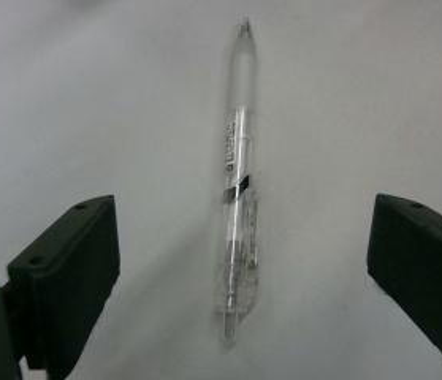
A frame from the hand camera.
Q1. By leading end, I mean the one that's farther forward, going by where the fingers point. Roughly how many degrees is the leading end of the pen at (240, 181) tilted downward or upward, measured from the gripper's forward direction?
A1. upward by 53°

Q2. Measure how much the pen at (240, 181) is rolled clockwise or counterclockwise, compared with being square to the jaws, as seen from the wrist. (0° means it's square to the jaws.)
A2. clockwise by 3°

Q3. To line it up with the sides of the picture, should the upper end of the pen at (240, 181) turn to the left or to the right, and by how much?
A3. turn it to the left by 2°

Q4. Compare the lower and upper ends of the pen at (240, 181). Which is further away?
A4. the upper end

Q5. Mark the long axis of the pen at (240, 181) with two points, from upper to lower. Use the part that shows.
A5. (244, 18) and (235, 341)

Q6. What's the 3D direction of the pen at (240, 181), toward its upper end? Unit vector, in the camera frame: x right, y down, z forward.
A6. (0.04, -0.94, 0.33)

